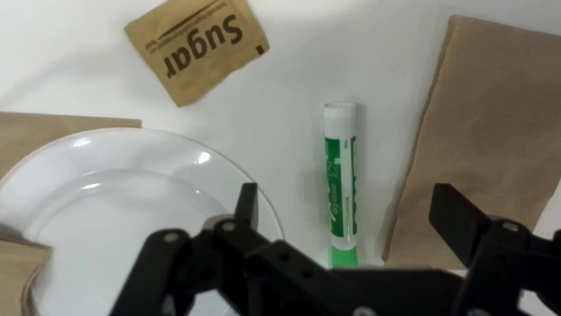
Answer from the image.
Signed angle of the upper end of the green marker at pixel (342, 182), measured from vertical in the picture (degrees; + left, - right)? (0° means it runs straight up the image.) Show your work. Ends: upper (338, 102); lower (345, 266)
Result: 2
